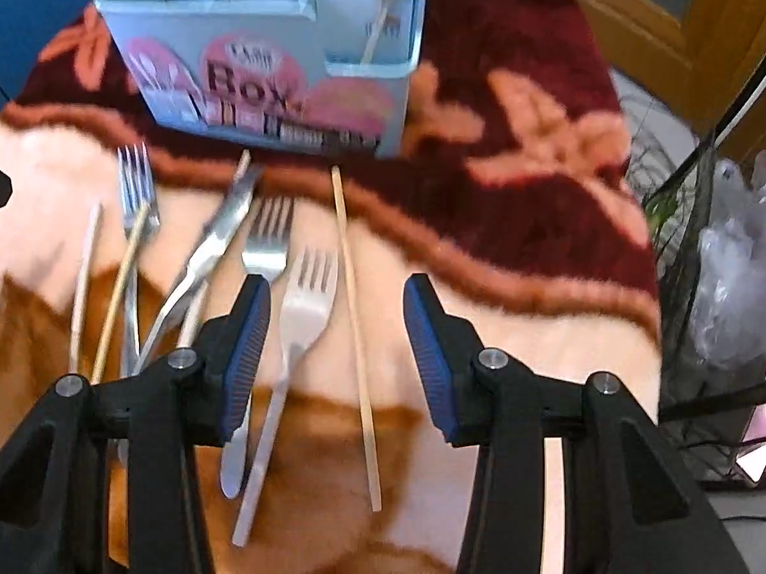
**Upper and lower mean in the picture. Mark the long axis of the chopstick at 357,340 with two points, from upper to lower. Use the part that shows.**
335,166 and 378,511

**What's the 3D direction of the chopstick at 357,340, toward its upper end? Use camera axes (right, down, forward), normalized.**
(-0.15, -0.95, 0.29)

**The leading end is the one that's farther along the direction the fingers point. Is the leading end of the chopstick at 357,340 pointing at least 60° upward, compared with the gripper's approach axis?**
No

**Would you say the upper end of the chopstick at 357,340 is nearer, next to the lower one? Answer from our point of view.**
No

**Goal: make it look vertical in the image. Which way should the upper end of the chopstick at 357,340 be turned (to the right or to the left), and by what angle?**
Turn it 7° to the right

